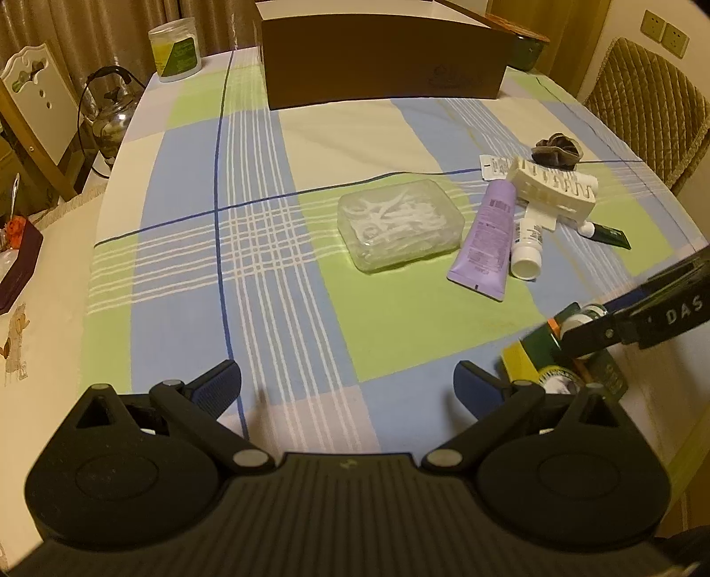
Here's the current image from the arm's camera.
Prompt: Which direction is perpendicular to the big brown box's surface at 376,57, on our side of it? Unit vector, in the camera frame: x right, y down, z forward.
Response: [0.29, 0.84, -0.47]

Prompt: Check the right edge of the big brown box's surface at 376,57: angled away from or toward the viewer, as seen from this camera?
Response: away

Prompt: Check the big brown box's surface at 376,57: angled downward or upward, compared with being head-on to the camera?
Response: down

